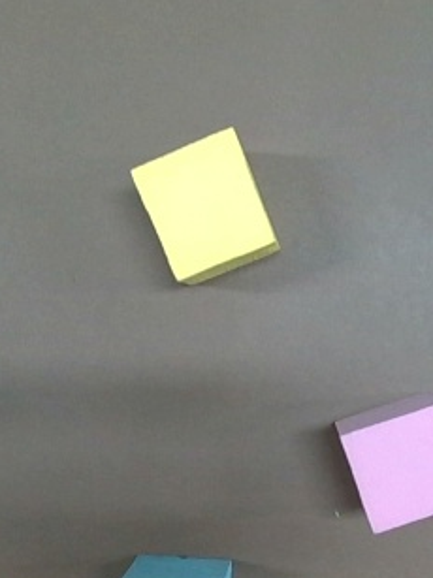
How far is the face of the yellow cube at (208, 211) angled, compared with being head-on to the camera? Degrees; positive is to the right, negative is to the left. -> -10
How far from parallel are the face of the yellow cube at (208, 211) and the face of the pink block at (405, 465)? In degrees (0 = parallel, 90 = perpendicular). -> 1 deg
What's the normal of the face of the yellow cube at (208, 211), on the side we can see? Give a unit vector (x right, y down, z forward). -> (-0.16, -0.05, -0.99)
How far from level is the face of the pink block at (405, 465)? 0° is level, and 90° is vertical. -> 2 deg
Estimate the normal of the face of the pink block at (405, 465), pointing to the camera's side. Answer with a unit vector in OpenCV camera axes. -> (-0.16, -0.07, -0.98)
